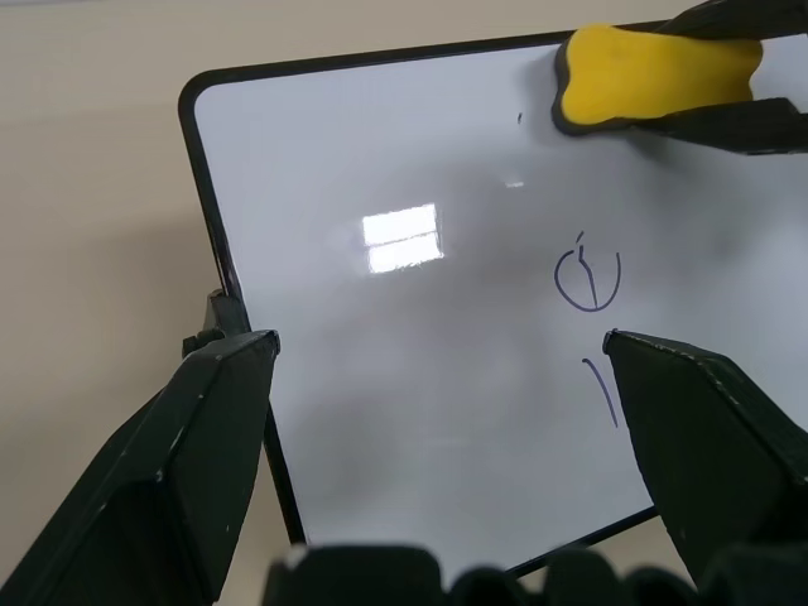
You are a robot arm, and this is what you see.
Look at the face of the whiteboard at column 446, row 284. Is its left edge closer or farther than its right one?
Closer
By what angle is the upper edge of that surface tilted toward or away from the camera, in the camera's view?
3 degrees away
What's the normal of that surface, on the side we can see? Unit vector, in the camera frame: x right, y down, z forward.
x=0.30, y=-0.02, z=-0.96
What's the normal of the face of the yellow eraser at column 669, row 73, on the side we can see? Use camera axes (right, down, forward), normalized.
x=0.08, y=0.18, z=-0.98
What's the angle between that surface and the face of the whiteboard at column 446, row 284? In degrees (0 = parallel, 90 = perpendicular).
17 degrees
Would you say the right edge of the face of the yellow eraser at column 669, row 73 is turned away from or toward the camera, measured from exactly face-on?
Away
